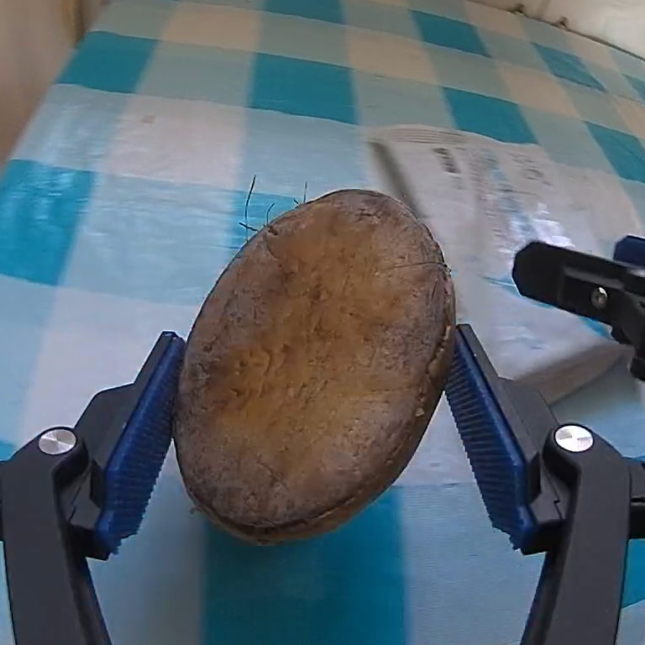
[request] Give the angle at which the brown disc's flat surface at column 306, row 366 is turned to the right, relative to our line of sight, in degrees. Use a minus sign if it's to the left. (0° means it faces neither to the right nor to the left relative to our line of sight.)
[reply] -11
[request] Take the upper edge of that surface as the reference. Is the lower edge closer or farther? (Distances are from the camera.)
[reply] Closer.
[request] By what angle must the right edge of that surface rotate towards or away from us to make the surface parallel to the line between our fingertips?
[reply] Turn it 10° away from us.
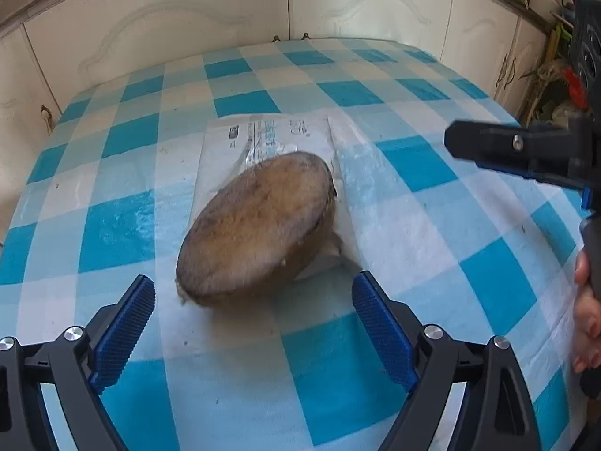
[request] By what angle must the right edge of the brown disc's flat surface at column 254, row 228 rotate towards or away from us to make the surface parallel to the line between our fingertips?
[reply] Turn it 21° away from us.
